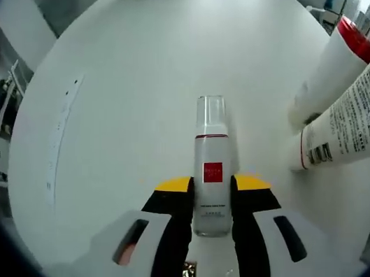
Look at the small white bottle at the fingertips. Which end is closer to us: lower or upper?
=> Lower
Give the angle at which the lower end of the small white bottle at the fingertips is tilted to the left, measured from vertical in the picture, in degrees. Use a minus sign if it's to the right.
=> -1
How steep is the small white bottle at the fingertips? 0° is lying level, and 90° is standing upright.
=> 5 degrees
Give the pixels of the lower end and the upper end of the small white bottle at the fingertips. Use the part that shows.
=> 212,236 and 210,96
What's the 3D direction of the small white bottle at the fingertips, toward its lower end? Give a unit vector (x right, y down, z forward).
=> (-0.05, 0.94, -0.35)
